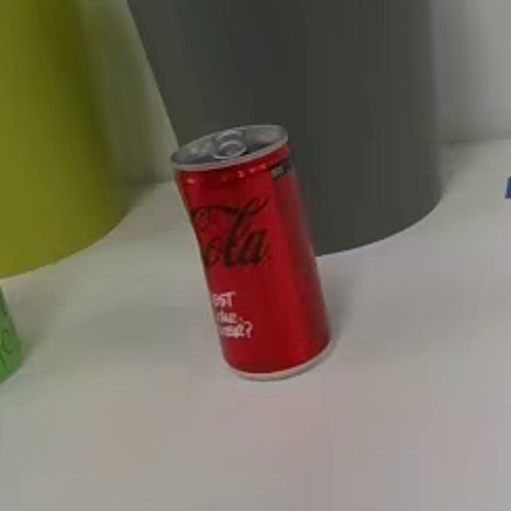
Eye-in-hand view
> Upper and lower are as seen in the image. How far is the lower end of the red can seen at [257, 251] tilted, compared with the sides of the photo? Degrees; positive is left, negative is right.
-14
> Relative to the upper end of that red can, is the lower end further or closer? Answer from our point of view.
Further
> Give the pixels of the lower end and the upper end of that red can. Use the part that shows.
[288, 374] and [227, 129]
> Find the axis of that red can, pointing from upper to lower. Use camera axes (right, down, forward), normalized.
[0.22, 0.89, 0.40]
